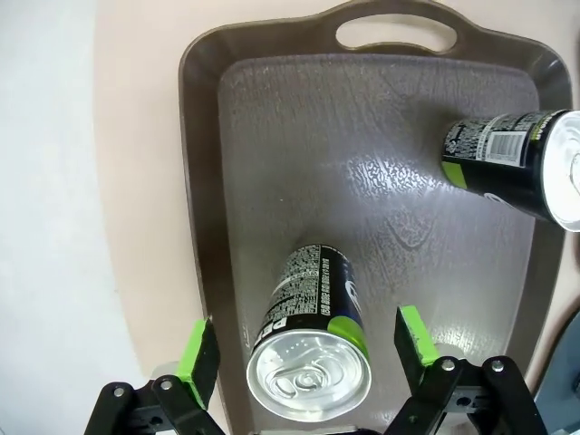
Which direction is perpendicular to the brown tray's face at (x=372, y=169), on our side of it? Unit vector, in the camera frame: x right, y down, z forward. (-0.07, 0.24, -0.97)
